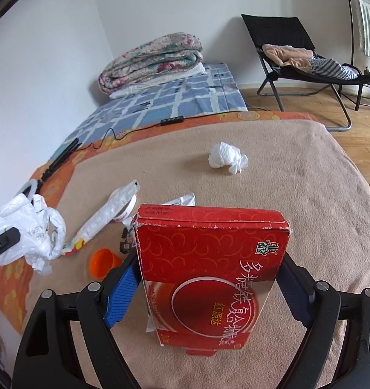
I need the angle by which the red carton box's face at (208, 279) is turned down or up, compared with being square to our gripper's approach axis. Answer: Down by 1°.
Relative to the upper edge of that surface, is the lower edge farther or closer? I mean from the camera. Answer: Farther.
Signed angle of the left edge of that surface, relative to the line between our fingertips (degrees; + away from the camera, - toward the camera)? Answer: -1
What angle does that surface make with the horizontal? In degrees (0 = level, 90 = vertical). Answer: 55°.
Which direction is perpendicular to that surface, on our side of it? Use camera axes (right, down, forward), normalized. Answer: x=-0.11, y=0.25, z=-0.96
